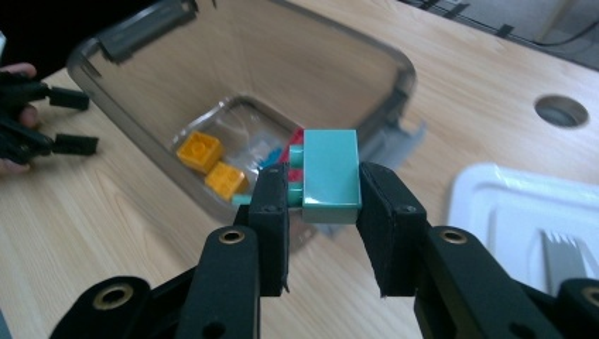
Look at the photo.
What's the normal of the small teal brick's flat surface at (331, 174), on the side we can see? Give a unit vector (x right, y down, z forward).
(-0.02, -0.55, -0.83)
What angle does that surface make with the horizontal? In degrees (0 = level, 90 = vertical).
4°
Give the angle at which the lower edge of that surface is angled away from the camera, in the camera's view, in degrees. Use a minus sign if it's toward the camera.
-33
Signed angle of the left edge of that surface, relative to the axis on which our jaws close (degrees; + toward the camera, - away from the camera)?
-2
